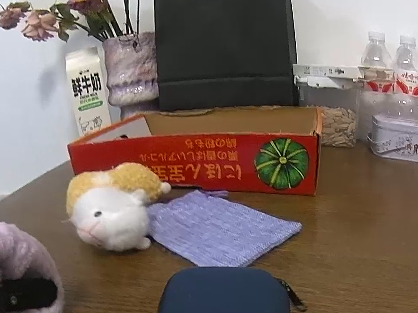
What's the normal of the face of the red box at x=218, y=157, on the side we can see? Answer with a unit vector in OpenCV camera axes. x=-0.30, y=0.32, z=-0.90
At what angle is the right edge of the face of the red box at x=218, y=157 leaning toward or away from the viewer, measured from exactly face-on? 17 degrees toward the viewer
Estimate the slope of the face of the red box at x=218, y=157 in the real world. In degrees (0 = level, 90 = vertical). 88 degrees
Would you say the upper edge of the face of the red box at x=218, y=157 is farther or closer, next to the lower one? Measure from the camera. closer
